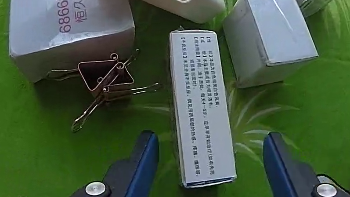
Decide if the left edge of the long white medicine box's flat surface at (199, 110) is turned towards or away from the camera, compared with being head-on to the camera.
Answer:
towards
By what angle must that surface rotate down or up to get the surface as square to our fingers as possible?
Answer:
turn it 38 degrees down
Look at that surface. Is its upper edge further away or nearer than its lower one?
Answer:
further away
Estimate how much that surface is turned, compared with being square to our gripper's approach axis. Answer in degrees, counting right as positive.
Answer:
16
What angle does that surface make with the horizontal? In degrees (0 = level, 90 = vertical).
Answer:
1 degree
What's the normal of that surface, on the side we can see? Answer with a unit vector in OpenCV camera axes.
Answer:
x=0.12, y=-0.26, z=-0.96
